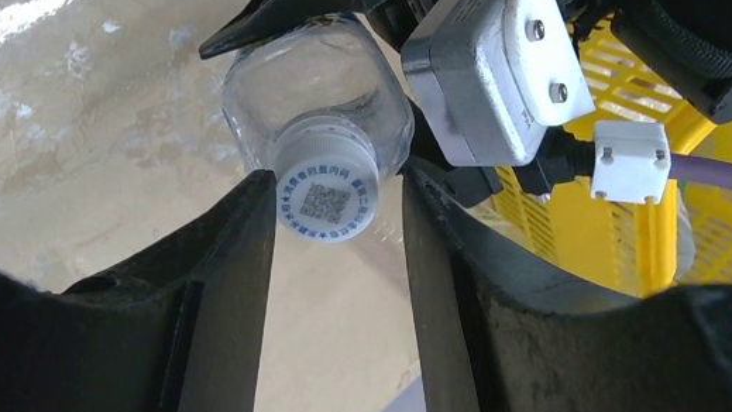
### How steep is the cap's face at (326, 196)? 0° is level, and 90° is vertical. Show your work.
Normal (right, down, forward): [0.11, 0.51, -0.85]
Up: [0.55, 0.48, -0.68]
Result: 28 deg

